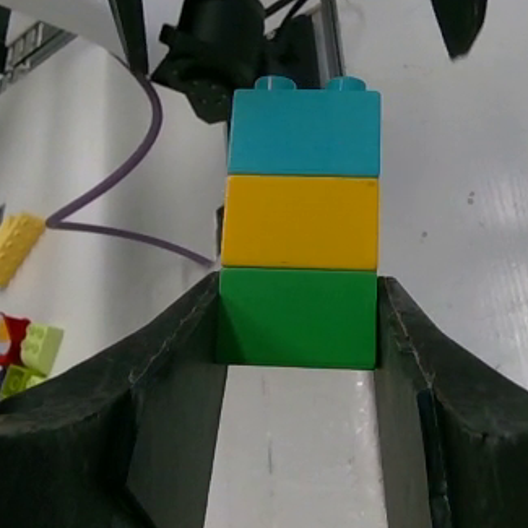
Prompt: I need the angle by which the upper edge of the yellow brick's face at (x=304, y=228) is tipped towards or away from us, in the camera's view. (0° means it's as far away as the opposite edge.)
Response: 11 deg away from us

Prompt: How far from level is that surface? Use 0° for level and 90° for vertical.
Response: 36 deg

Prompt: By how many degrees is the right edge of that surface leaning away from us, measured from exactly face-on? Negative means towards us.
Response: -3

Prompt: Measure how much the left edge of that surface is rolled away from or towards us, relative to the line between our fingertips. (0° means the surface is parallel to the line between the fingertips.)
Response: 1 deg away from us

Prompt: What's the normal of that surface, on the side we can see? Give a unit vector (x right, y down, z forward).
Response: [-0.11, -0.13, -0.98]

